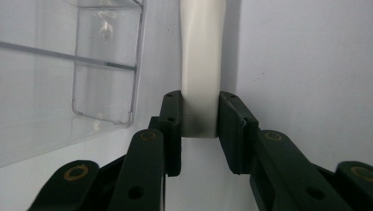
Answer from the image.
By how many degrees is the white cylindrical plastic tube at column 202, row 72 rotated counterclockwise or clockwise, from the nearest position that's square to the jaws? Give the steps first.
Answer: Ends: upper column 204, row 0; lower column 200, row 137
Axis, lower to upper (right, down, forward): [0.02, -0.98, -0.19]
Fingers: [0.00, -0.30, 0.95]
Result: 1° clockwise
